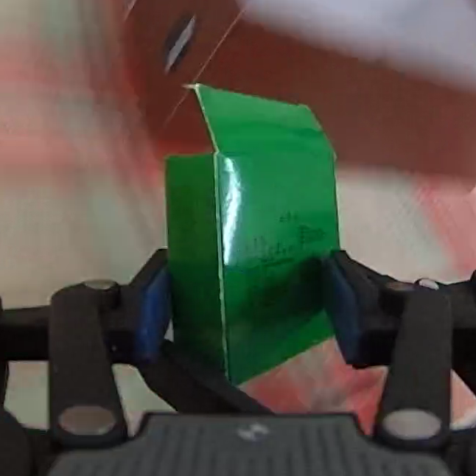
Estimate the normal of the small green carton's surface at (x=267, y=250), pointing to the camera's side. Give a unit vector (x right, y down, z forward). [0.64, 0.04, -0.77]
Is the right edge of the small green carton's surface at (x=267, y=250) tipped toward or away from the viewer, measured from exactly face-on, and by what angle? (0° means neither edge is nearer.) Away from the viewer by 43°
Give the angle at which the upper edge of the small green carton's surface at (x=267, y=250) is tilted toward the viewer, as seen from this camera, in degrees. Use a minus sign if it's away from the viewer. 4
